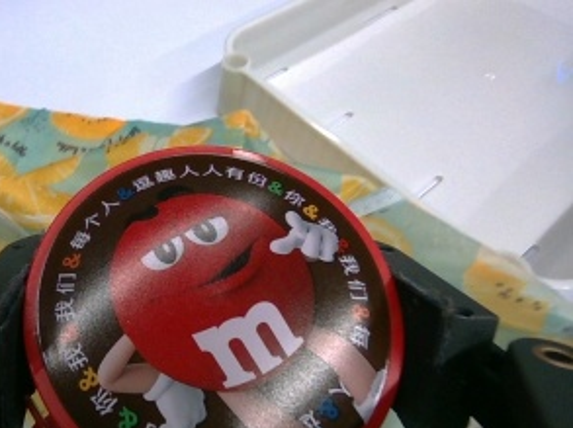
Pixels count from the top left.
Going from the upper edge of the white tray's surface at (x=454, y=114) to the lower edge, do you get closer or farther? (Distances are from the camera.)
closer

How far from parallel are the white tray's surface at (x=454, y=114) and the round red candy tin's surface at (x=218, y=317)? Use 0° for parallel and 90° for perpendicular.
8°

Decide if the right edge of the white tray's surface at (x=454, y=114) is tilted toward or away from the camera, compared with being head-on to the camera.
away from the camera

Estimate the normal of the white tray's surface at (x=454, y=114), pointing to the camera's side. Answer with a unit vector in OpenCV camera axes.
(0.22, -0.55, -0.81)

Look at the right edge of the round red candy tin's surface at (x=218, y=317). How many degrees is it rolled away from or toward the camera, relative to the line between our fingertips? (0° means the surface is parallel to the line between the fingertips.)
3° away from the camera

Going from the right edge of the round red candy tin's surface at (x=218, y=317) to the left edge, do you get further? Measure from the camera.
no

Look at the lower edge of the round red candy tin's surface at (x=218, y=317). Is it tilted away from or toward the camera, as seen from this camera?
toward the camera

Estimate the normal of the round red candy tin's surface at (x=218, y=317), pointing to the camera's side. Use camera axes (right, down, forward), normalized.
(0.31, -0.44, -0.84)

